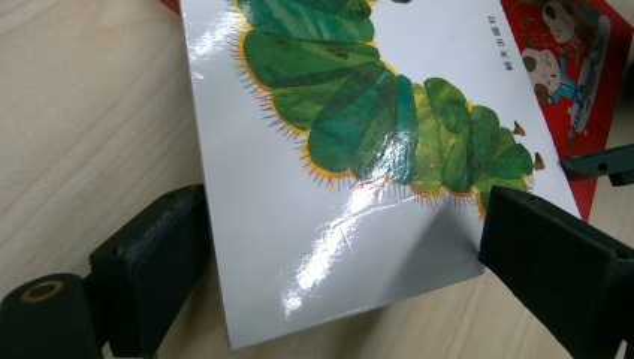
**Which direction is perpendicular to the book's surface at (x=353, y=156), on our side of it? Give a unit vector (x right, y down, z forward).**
[0.29, -0.22, -0.93]

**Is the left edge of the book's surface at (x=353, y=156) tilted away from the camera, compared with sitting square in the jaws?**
No

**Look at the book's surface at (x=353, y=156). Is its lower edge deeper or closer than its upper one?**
Closer

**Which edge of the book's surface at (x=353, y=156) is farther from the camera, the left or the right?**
Right

